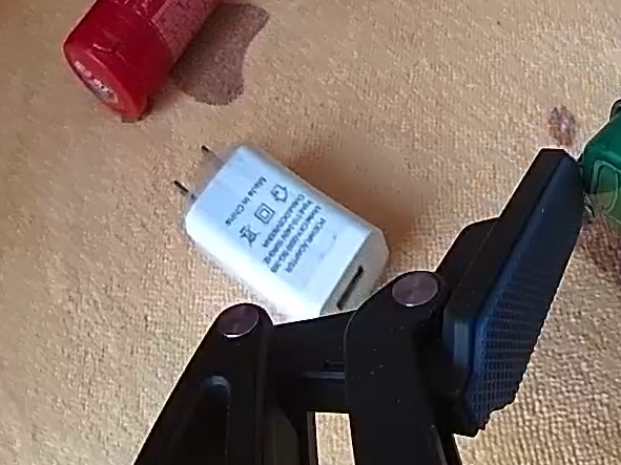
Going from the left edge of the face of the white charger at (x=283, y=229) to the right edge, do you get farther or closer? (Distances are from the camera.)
closer
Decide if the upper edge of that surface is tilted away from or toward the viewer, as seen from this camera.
away
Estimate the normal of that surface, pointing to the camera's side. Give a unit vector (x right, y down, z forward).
[-0.22, -0.43, -0.88]
